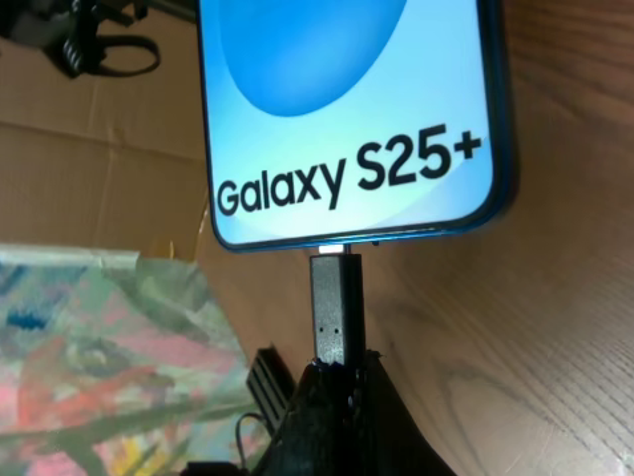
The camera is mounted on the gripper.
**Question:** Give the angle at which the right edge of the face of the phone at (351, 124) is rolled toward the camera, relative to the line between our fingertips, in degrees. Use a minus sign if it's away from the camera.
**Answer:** 31

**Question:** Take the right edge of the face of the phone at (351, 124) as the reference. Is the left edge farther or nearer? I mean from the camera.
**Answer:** Farther

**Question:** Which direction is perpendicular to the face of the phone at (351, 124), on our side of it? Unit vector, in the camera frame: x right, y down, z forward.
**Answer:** x=-0.54, y=0.04, z=-0.84

